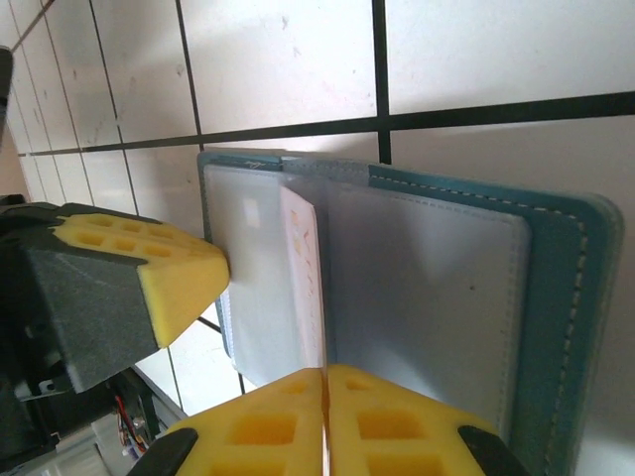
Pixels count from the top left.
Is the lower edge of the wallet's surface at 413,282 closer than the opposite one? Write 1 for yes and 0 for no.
0
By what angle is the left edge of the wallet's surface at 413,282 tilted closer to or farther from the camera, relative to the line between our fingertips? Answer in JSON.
{"direction": "farther", "degrees": 45}
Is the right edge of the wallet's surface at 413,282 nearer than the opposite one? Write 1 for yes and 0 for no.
1
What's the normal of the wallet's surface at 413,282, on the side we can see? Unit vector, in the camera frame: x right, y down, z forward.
(-0.71, 0.22, -0.67)
